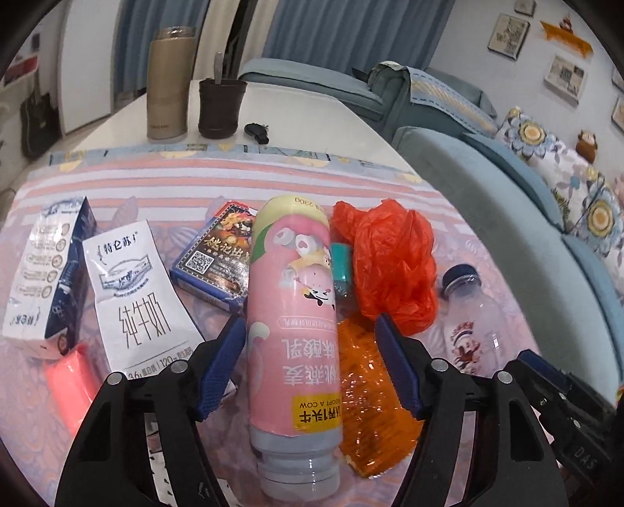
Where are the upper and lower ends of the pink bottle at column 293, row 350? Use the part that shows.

column 290, row 194 and column 303, row 501

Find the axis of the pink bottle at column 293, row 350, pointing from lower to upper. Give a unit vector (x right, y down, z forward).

[-0.05, -0.88, 0.47]

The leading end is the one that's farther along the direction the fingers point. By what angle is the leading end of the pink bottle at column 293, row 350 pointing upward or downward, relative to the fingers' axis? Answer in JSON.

{"direction": "up", "degrees": 47}

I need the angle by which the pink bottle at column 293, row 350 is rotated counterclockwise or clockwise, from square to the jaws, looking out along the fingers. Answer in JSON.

{"direction": "CCW", "degrees": 4}

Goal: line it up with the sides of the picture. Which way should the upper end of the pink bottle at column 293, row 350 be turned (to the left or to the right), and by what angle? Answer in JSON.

{"turn": "right", "degrees": 2}

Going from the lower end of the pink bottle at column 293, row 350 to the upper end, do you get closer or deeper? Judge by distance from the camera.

deeper

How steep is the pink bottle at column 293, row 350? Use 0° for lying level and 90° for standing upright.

13°

